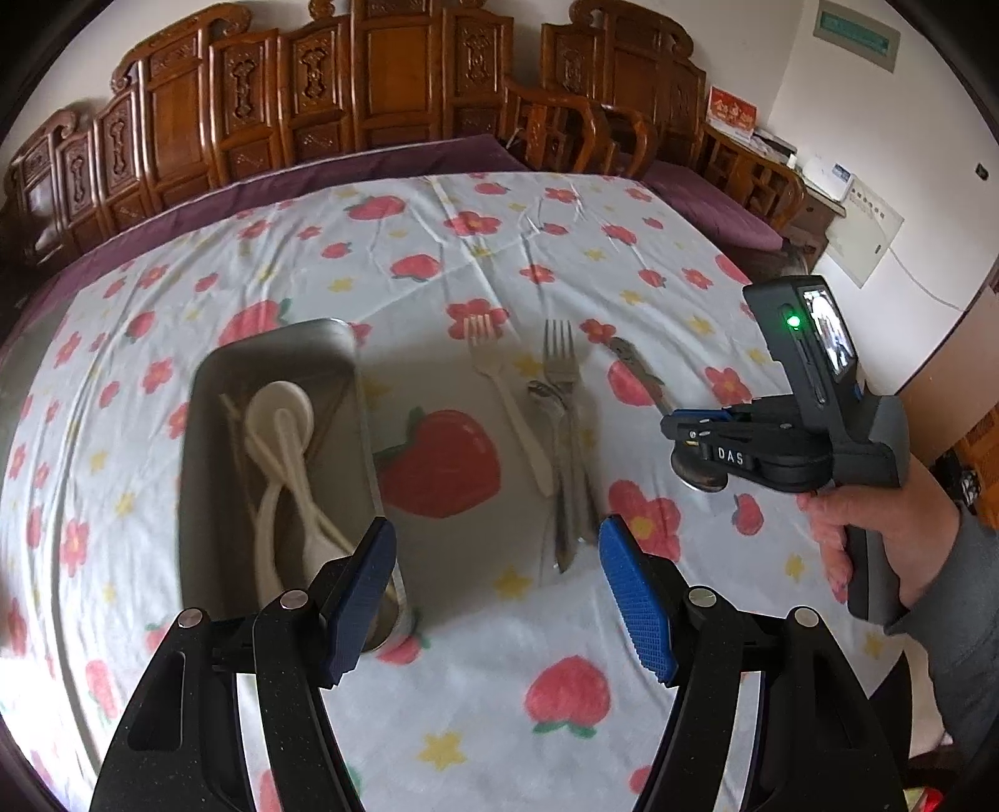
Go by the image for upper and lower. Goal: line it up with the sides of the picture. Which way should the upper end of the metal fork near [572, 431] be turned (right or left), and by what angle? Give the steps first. Ends: upper [554, 318]; lower [585, 544]
Result: Turn it right by 8 degrees
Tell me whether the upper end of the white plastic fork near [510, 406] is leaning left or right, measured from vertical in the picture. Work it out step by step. Ends: upper [467, 317]; lower [554, 495]
Result: Left
